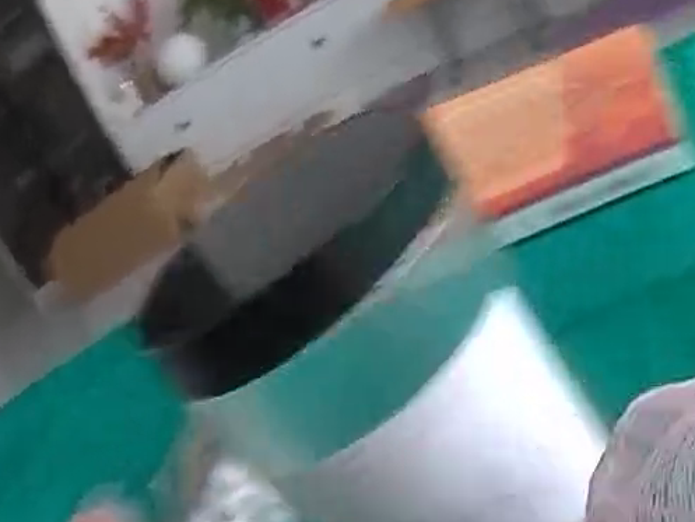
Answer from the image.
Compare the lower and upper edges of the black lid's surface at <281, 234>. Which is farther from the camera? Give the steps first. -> Normal (right, down, forward): [-0.52, -0.74, -0.42]
Result: the upper edge
